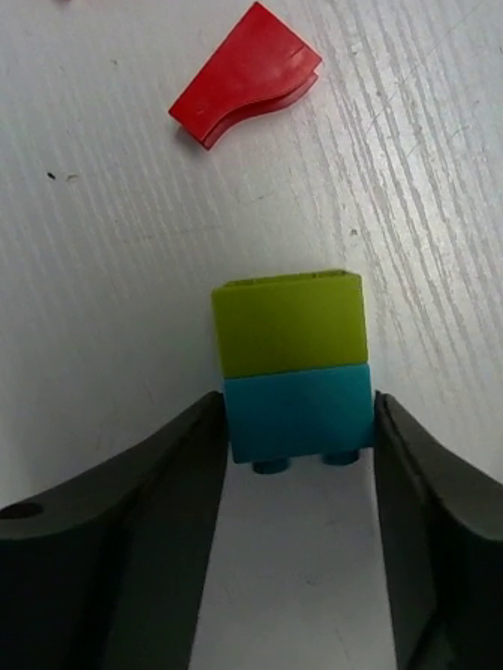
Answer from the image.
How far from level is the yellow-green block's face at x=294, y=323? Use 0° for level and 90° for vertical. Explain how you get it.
Normal (right, down, forward): (-0.08, 0.16, -0.98)
Up: (-0.05, 0.14, -0.99)
Result: 1°

